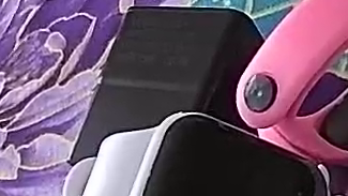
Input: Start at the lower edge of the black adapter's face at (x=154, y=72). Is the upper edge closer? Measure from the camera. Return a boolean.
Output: False
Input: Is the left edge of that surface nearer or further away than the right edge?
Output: Further away
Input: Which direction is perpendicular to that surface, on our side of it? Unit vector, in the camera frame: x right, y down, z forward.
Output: [-0.50, -0.46, -0.74]
